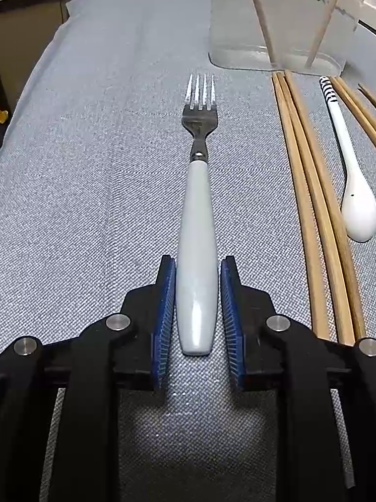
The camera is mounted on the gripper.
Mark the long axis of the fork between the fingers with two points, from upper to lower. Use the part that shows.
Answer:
[199, 73] and [195, 355]
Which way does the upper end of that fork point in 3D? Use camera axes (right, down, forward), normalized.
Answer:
(0.03, -0.82, 0.58)
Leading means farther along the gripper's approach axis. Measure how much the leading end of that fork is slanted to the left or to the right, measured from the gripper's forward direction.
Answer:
To the right by 1 degree.
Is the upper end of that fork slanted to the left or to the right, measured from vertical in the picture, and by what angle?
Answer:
To the right by 1 degree.
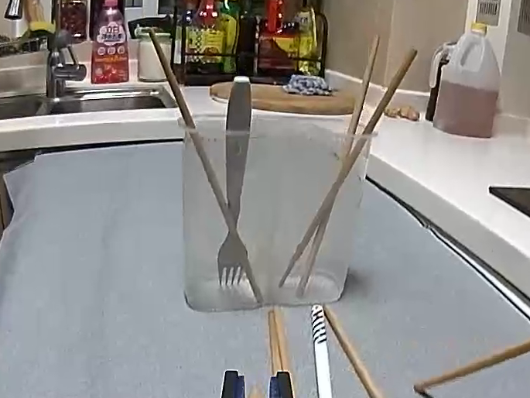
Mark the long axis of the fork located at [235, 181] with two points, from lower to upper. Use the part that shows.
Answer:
[231, 287] and [240, 76]
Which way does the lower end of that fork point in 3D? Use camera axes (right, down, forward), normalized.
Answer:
(-0.07, 0.90, 0.44)
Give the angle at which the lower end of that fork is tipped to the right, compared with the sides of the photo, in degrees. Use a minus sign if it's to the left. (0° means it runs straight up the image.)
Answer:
-2
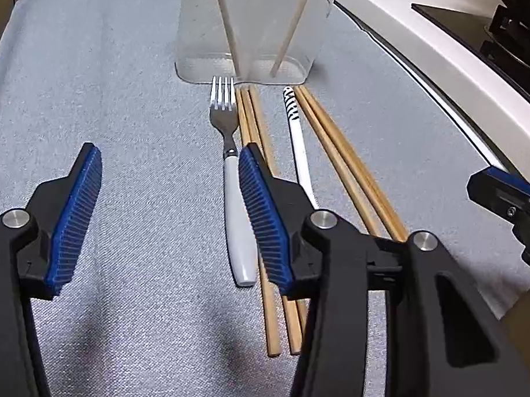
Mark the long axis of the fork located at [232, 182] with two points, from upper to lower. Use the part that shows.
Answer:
[217, 76] and [244, 287]
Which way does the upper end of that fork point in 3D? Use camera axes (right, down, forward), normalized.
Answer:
(-0.17, -0.80, 0.58)
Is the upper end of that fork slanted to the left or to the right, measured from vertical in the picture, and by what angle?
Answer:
To the left by 7 degrees.
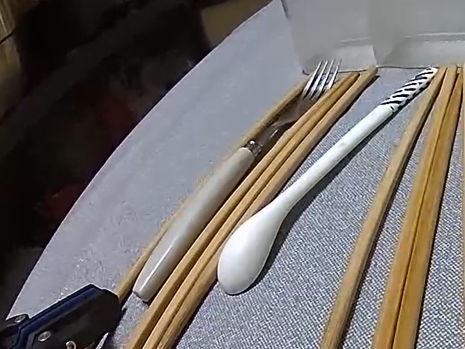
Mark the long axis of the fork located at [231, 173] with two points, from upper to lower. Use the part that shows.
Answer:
[343, 65] and [136, 295]
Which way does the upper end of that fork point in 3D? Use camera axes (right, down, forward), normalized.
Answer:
(0.58, -0.61, 0.54)
